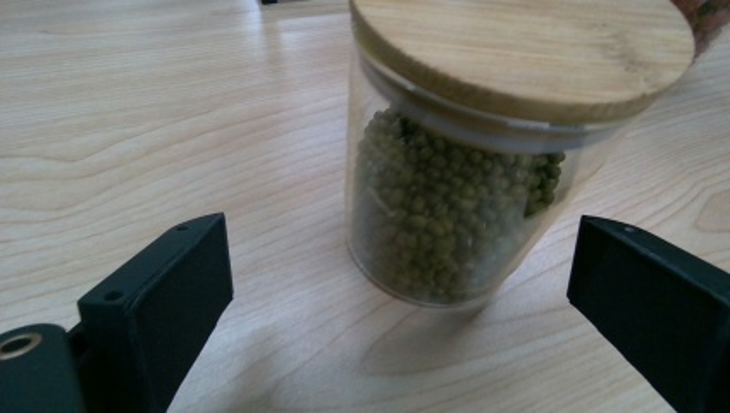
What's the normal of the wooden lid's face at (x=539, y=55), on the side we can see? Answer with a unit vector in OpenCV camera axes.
[0.06, -0.57, -0.82]
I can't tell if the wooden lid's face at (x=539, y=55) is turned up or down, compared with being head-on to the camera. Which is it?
Up.
